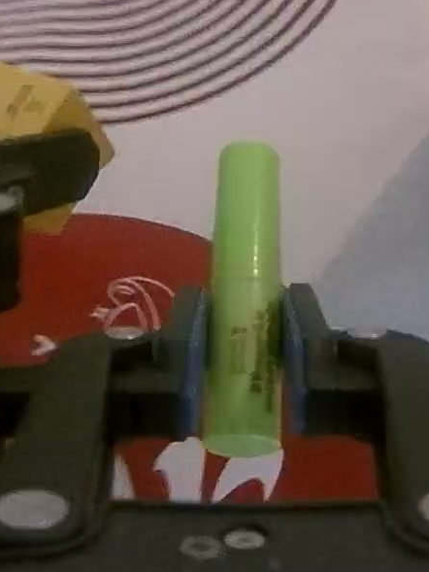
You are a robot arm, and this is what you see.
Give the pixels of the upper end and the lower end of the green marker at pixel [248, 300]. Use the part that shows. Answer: [251, 142] and [244, 457]
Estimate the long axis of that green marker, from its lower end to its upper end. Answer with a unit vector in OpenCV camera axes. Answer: [0.05, -0.86, 0.51]
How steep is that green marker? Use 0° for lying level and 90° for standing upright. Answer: 9°
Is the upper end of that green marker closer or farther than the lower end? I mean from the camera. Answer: Farther
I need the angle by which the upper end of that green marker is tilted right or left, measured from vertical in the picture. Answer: Right by 1°
